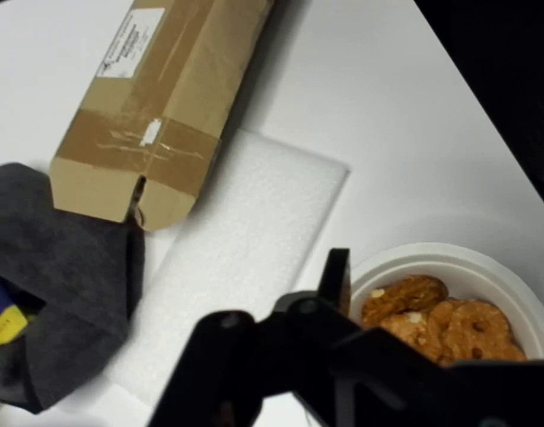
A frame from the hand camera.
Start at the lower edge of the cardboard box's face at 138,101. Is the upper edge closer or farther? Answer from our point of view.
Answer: Farther
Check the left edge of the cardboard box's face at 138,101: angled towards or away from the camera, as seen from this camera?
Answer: Away from the camera
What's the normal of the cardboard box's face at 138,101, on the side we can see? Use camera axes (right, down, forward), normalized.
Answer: (-0.54, -0.33, -0.77)
